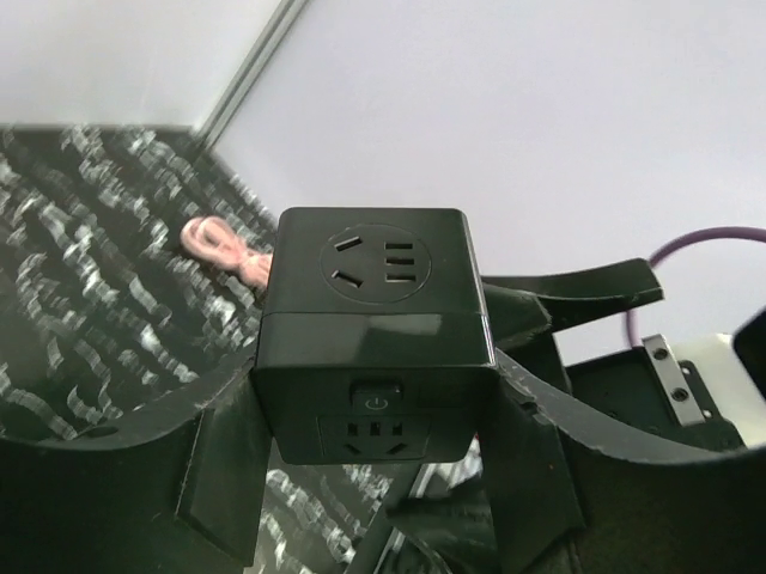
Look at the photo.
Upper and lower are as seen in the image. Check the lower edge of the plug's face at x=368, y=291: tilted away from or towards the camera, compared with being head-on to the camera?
towards
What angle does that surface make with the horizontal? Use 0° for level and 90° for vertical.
41°
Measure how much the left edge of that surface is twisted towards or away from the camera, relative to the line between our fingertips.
0°
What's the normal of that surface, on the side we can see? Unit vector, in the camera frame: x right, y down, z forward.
(0.02, -0.64, -0.77)
